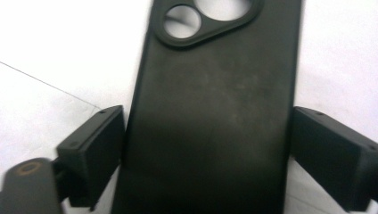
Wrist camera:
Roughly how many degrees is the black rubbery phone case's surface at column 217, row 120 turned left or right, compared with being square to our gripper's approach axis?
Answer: left by 3°
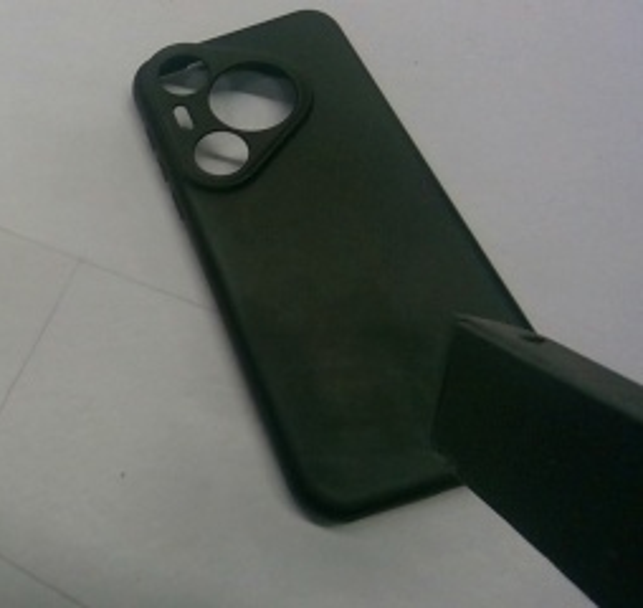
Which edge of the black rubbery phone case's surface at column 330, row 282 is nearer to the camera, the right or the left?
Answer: left
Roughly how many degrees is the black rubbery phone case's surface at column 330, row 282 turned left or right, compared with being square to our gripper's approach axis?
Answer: left by 10°
